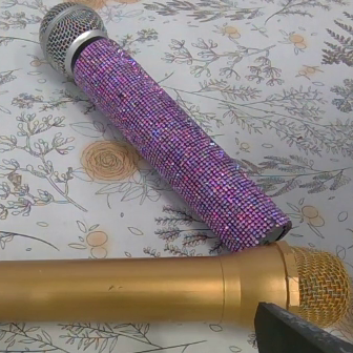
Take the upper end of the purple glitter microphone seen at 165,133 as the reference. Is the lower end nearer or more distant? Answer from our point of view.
Nearer.
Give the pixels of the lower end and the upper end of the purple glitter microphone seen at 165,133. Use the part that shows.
270,246 and 49,10
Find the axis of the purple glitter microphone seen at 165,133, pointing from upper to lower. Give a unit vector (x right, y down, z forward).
[0.60, 0.66, -0.45]
